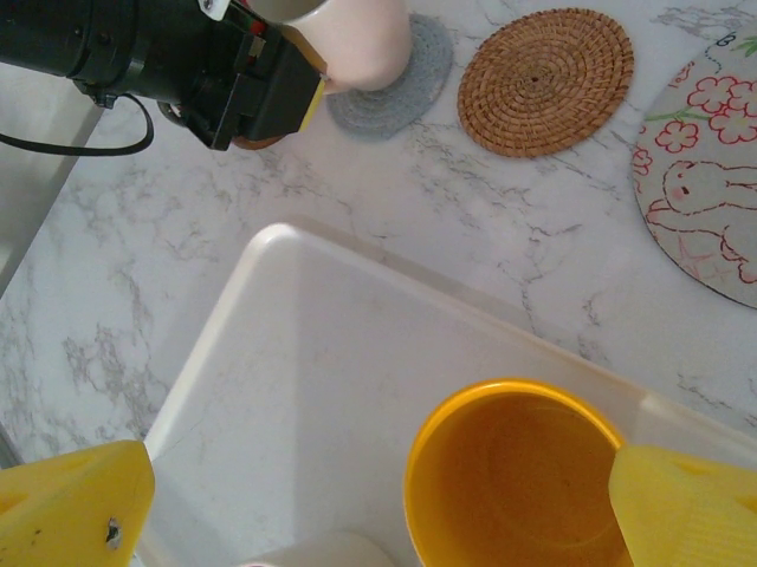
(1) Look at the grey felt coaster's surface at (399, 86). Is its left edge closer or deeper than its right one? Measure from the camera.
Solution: Deeper
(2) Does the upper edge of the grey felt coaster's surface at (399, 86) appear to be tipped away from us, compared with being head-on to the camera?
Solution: Yes
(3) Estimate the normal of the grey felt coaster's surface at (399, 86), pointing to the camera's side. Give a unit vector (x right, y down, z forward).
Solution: x=-0.46, y=-0.27, z=-0.85
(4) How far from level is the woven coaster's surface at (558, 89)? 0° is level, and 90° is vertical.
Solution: 0 degrees
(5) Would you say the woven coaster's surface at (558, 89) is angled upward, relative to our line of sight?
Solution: Yes
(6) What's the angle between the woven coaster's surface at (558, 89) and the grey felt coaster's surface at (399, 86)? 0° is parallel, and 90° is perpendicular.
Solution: 0 degrees
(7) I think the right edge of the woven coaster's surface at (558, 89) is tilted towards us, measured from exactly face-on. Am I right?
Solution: Yes
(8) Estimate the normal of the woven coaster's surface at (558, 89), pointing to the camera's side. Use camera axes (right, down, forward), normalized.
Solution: x=-0.46, y=-0.27, z=-0.85
